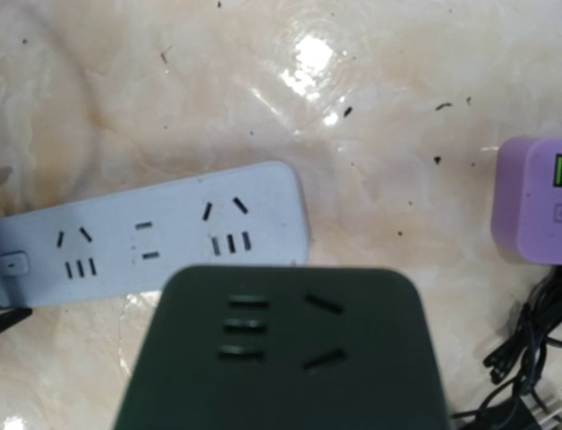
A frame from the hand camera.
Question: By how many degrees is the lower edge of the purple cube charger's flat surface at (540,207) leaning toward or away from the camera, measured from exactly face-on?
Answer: Away by 7°

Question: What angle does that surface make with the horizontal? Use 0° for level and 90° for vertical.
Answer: 1°

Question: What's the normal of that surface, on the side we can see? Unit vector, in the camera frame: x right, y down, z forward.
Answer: [-0.13, 0.13, -0.98]

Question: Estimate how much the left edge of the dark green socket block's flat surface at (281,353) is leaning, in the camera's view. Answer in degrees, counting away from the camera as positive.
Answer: 1

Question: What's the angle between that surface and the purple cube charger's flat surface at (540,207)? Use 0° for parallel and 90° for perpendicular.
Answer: 68°

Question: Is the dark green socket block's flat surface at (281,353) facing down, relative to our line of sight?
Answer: Nope

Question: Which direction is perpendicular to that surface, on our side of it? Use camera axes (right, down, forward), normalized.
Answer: [-0.02, -0.87, -0.50]

